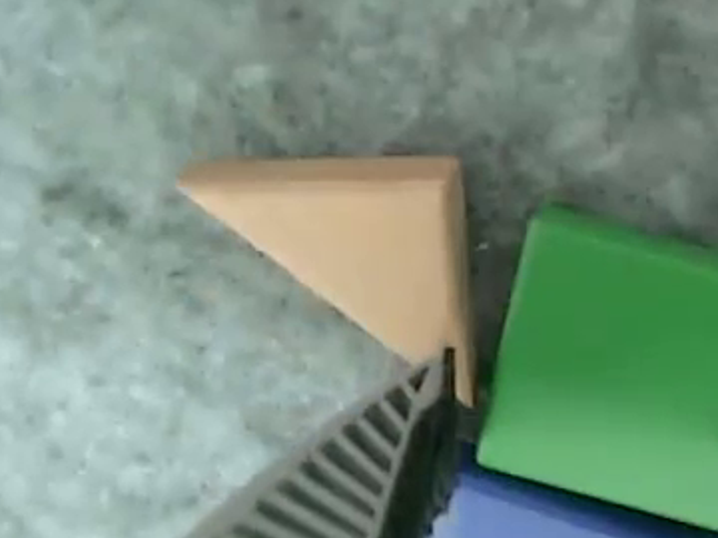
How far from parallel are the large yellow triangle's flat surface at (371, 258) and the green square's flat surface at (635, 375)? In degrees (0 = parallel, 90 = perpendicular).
7 degrees

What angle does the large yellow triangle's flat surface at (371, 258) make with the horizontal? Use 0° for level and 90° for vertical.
7 degrees

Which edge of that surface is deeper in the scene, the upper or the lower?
lower

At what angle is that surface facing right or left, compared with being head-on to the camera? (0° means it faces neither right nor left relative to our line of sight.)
left by 20 degrees

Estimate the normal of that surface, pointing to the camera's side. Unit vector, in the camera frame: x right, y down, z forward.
x=-0.32, y=0.47, z=-0.82

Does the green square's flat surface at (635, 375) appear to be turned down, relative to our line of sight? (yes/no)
yes

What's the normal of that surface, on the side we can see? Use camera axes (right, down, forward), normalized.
x=-0.31, y=0.36, z=-0.88

